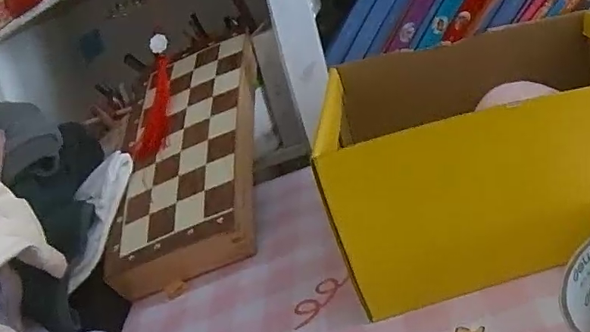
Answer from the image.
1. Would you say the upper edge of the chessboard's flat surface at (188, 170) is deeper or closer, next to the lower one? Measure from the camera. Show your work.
Normal (right, down, forward): (-0.34, -0.62, -0.70)
Result: deeper
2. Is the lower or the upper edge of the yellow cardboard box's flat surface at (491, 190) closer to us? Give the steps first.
Normal (right, down, forward): (-0.09, 0.40, -0.91)
Result: the upper edge
